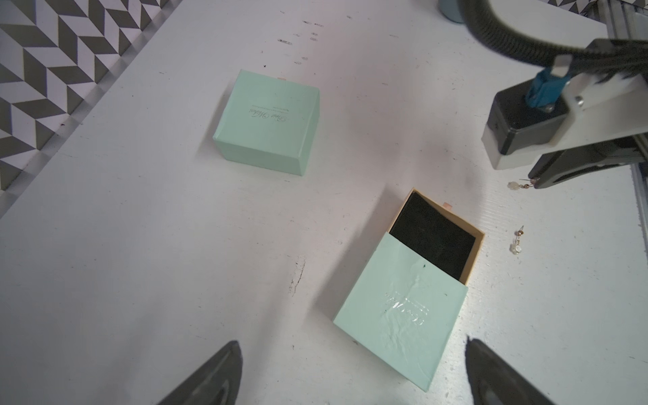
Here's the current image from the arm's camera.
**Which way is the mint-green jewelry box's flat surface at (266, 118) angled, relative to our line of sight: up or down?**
up

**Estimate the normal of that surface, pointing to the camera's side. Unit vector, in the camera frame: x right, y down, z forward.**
(0.04, -0.34, -0.94)

